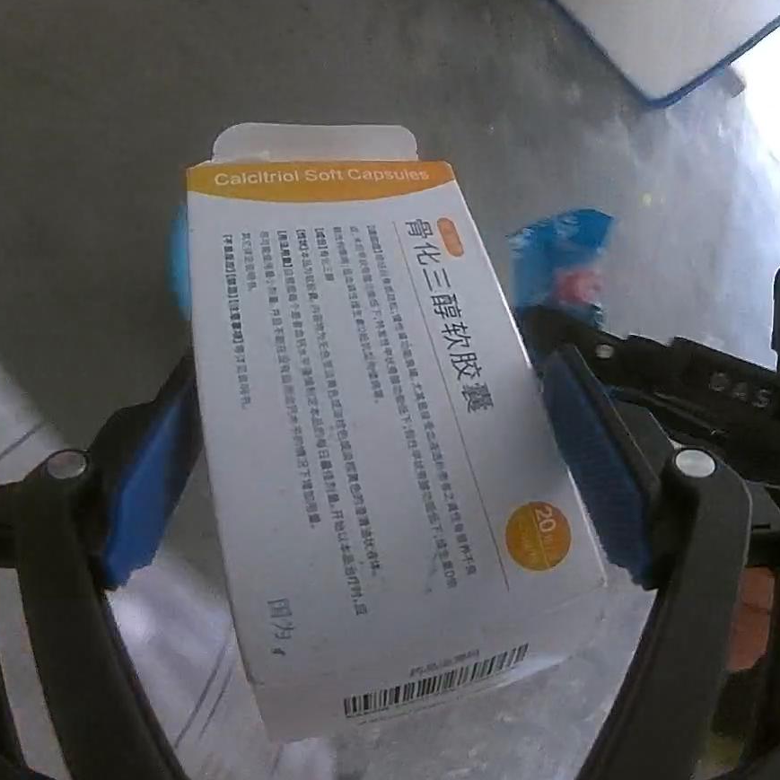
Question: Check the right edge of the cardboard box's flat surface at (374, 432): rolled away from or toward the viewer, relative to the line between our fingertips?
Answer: Away from the viewer.

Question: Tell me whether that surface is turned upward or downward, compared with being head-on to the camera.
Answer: Upward.

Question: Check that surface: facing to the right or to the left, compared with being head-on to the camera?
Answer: To the right.

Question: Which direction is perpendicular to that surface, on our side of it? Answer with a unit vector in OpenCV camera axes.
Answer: [0.22, -0.34, -0.92]

